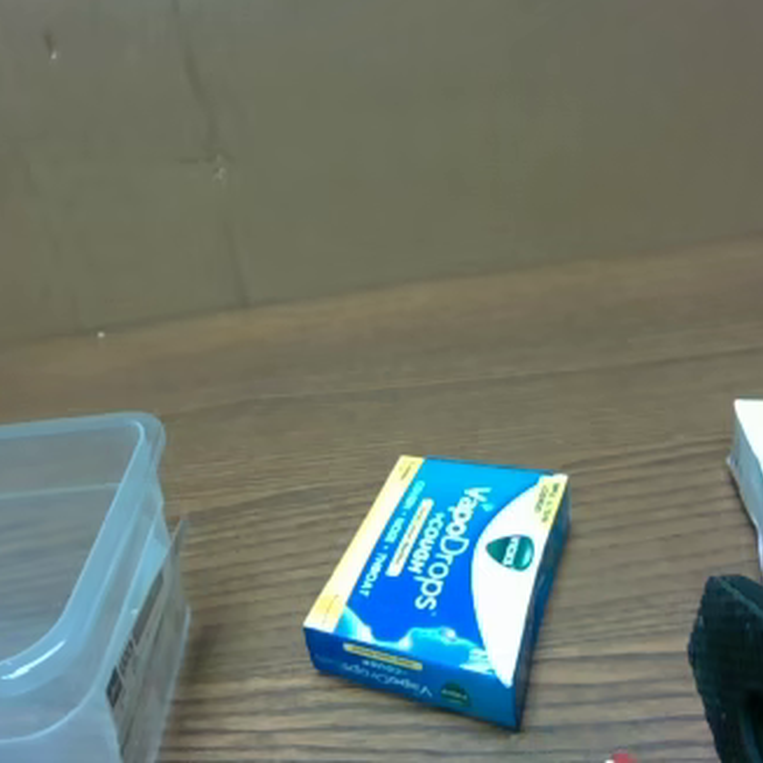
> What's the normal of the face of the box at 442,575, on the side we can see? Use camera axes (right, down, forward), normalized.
x=-0.15, y=-0.84, z=-0.53
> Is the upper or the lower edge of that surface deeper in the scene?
The upper edge
